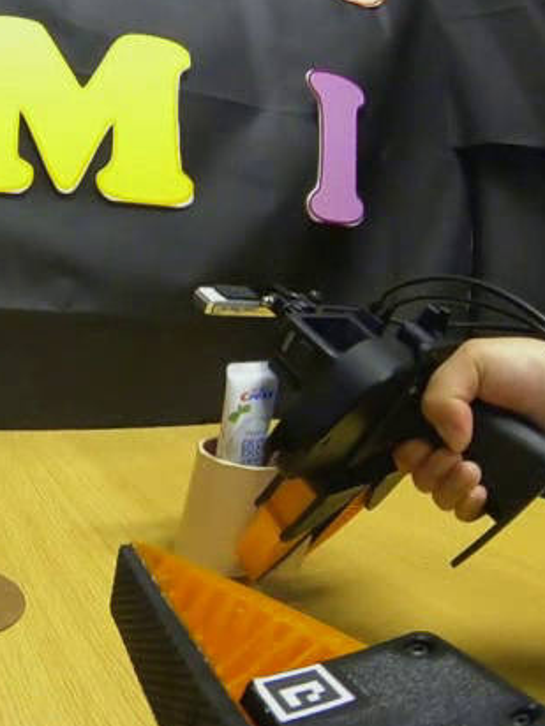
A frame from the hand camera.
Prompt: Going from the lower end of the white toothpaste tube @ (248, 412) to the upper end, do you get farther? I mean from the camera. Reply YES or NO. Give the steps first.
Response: Ends: upper (254, 361); lower (239, 464)
Axis, lower to upper (right, down, forward): [0.09, -0.99, -0.08]
Result: NO

